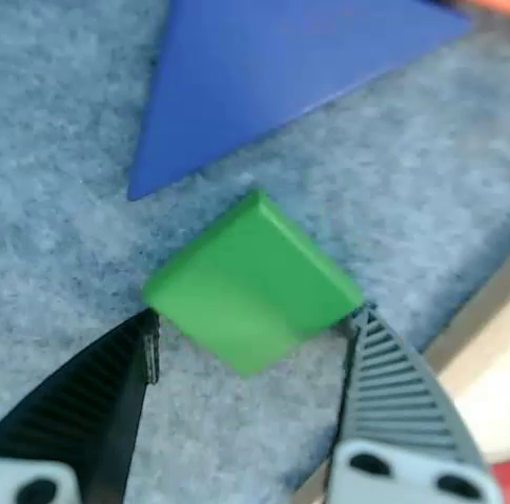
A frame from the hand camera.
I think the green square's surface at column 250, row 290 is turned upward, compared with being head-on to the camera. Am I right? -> no
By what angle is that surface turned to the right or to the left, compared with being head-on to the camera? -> 3 deg right
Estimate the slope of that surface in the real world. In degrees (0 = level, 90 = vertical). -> 2 deg
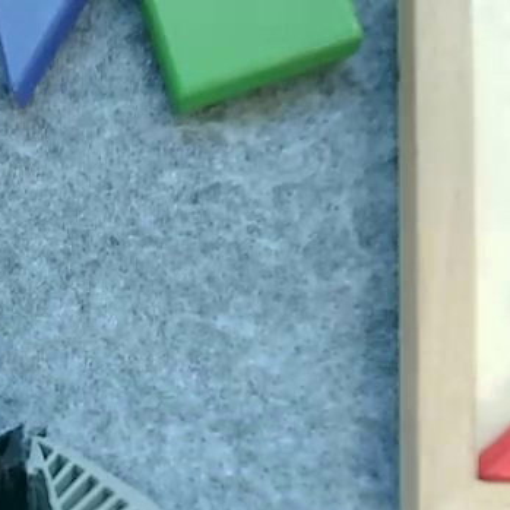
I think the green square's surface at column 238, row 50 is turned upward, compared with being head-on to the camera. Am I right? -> yes
